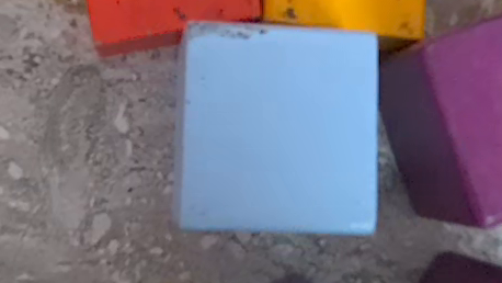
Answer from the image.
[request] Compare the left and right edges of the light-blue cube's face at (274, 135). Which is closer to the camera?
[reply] left
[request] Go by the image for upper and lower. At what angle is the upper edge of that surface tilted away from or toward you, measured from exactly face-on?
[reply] away by 1 deg
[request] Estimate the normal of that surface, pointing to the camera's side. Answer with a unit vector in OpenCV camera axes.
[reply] [0.15, -0.01, -0.99]
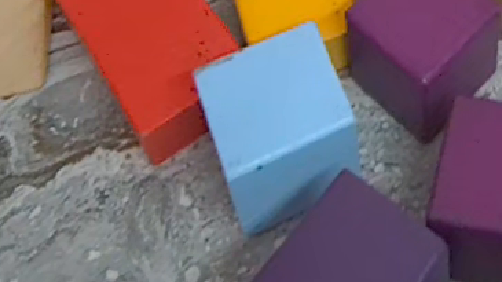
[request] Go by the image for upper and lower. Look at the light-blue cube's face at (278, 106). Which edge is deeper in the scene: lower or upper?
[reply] upper
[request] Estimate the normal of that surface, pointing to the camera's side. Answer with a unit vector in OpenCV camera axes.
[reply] [-0.13, -0.48, -0.87]
